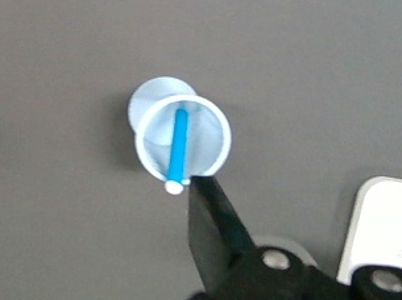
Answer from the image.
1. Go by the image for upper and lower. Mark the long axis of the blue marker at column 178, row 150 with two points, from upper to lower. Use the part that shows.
column 183, row 108 and column 172, row 194
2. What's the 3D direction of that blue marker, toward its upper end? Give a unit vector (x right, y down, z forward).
x=0.08, y=-0.77, z=0.63
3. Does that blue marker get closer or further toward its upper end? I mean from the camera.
further
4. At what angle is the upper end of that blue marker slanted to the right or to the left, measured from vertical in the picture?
7 degrees right
